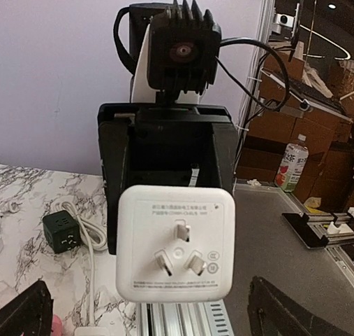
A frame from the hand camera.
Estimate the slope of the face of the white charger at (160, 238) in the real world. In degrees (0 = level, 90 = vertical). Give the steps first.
Normal (right, down, forward): (0.14, -0.21, -0.97)
Up: (0.19, -0.89, -0.41)
Result: 52 deg

